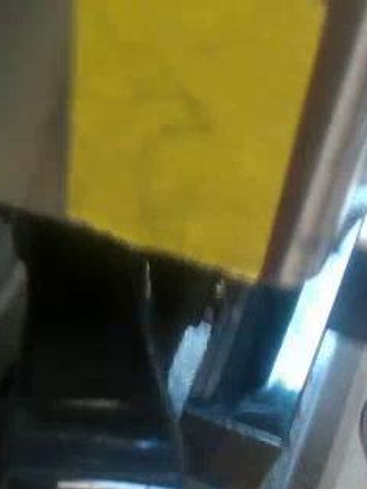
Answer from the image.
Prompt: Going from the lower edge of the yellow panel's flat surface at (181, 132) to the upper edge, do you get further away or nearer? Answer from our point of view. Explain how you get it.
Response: Normal (right, down, forward): x=-0.32, y=0.55, z=-0.77
Result: Nearer.

